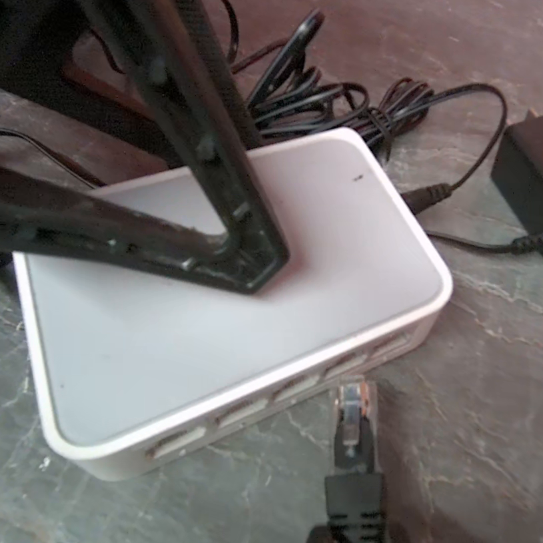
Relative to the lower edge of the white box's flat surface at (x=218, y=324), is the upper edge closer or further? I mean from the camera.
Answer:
further
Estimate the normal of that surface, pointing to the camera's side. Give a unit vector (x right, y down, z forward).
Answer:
[0.01, -0.56, -0.83]
